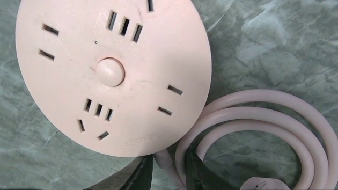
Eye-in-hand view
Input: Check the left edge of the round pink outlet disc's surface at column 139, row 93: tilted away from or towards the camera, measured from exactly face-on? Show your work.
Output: Normal (right, down, forward): x=-0.13, y=0.30, z=-0.94
Result: Away
